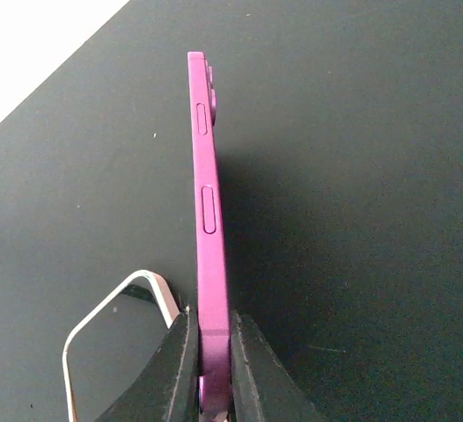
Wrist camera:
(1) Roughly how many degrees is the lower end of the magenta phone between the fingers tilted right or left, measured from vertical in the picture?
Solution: right by 3°
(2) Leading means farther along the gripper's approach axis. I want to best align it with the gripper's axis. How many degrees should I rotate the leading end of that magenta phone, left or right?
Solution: turn it right by 4°
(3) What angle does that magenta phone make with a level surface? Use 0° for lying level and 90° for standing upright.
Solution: 2°
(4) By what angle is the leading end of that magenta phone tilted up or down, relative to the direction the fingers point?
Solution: up by 34°
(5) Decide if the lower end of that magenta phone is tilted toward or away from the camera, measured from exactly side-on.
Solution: toward the camera
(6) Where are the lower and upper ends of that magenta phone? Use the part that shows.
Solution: (x=219, y=413) and (x=199, y=51)
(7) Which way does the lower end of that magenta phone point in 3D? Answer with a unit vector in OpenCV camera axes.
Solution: (0.08, 0.86, -0.51)
